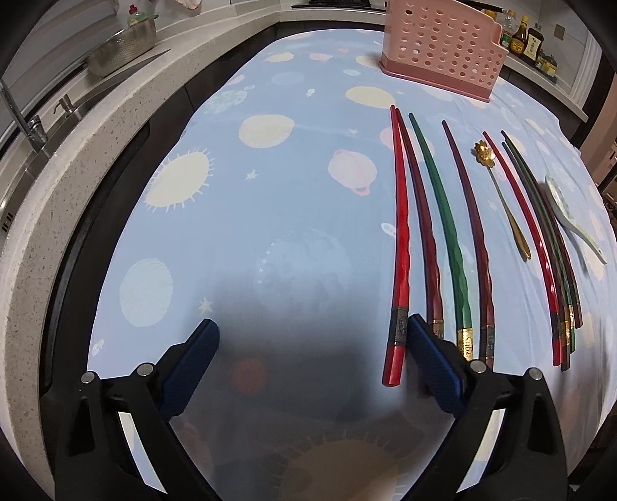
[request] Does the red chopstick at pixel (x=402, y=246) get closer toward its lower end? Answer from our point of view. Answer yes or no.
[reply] yes
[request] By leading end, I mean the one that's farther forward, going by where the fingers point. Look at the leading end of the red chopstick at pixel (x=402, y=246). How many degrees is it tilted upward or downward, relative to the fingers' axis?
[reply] up by 49 deg
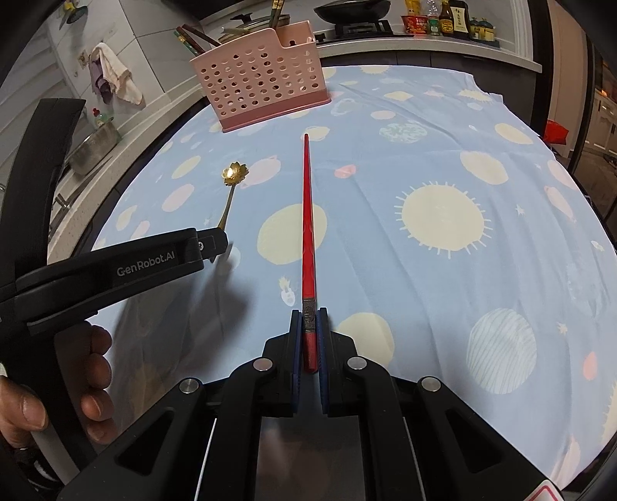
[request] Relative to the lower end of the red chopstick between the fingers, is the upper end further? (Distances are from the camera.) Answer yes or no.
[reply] yes
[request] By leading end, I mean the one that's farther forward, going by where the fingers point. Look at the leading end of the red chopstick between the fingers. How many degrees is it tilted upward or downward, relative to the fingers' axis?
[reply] up by 39 deg
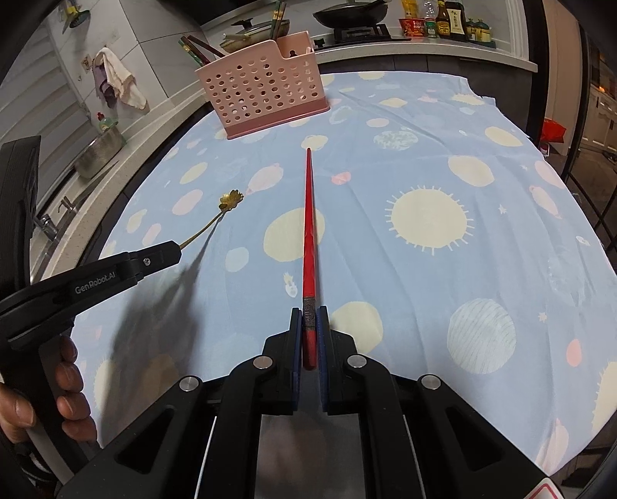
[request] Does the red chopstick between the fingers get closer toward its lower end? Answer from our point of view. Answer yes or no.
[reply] yes
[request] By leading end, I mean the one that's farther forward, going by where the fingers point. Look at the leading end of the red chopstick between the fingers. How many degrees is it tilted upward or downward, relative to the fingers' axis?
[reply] up by 33 deg
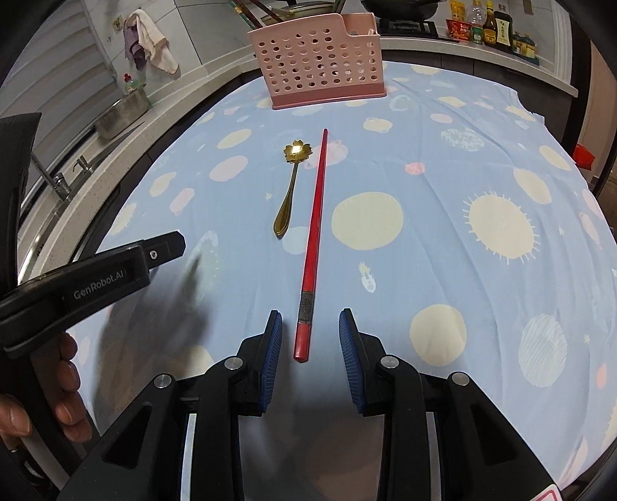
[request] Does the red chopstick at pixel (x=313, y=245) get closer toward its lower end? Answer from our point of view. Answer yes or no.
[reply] yes
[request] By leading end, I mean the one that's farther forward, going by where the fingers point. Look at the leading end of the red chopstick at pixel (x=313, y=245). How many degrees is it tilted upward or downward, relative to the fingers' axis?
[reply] up by 43 deg
